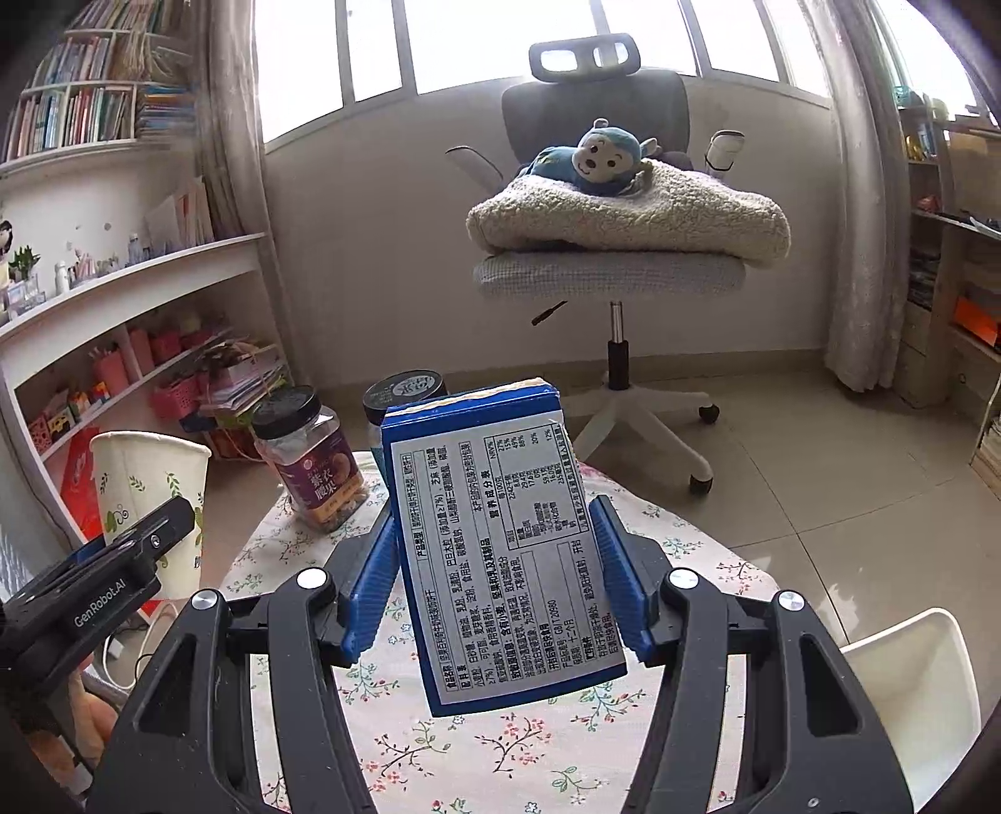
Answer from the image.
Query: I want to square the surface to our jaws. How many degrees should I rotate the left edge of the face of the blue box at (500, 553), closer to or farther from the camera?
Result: 0 degrees
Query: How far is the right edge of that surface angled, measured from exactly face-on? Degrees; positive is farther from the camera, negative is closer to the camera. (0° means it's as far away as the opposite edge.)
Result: 0
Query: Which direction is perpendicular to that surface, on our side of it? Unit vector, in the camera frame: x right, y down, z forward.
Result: (0.01, -0.39, -0.92)
